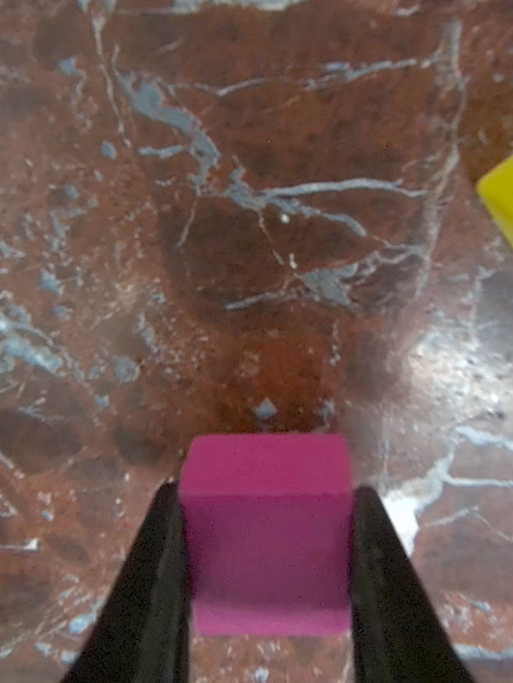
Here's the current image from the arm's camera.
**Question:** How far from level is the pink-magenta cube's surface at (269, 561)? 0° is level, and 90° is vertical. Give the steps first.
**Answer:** Normal (right, down, forward): x=-0.09, y=0.37, z=-0.93
Up: x=-0.06, y=0.47, z=-0.88
Result: 6°

